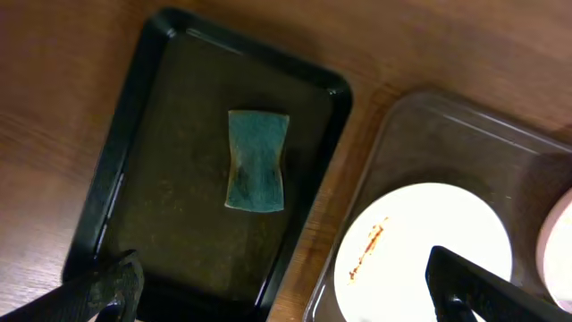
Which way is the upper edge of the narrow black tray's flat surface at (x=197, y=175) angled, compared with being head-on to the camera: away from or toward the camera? Toward.
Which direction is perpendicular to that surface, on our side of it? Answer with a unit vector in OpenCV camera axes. [0.07, 0.10, -0.99]
